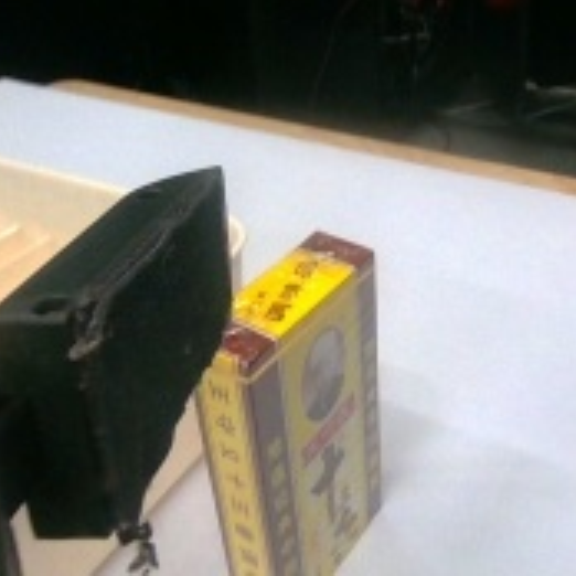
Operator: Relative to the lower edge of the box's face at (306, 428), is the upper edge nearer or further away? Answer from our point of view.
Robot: nearer
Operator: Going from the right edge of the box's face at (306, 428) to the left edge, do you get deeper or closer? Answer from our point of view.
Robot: closer
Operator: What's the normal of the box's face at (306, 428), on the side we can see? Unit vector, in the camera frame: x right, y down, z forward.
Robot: (0.74, 0.34, -0.57)
